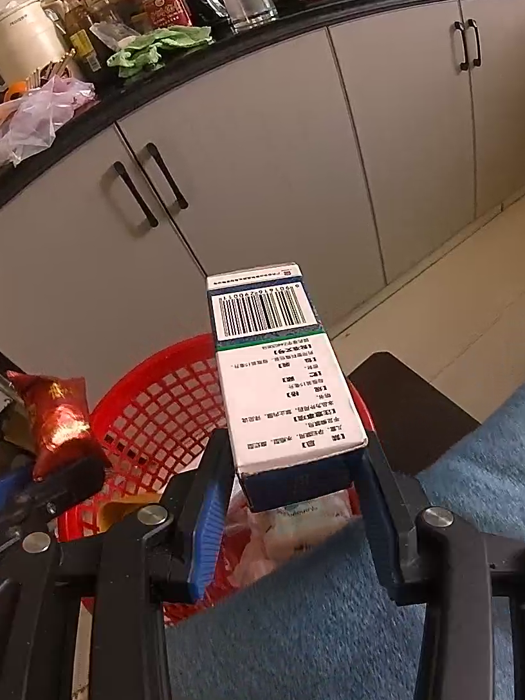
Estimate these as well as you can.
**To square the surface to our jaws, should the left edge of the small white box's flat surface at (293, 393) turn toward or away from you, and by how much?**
Turn it away from me by 1°

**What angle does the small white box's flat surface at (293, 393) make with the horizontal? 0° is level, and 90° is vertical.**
19°

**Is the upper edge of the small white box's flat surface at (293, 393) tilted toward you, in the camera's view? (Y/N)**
N

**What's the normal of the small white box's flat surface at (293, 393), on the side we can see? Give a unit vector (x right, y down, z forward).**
x=-0.03, y=-0.62, z=-0.79

